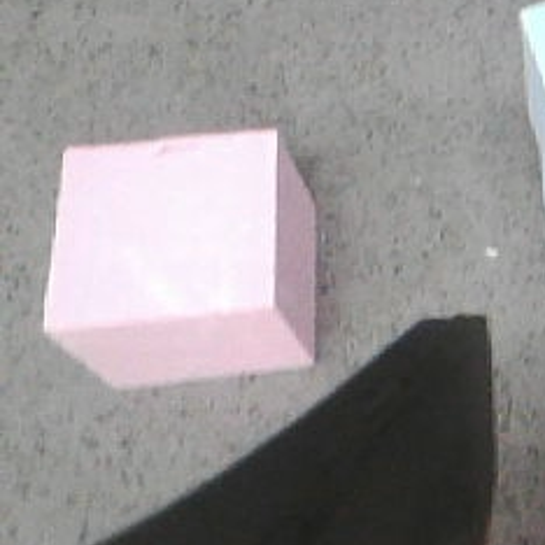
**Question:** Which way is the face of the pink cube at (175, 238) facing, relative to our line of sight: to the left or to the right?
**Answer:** Left

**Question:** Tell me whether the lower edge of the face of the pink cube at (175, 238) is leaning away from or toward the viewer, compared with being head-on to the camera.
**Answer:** Toward

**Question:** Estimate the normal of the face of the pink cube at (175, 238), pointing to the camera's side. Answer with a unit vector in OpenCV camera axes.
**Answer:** x=-0.24, y=-0.38, z=-0.90

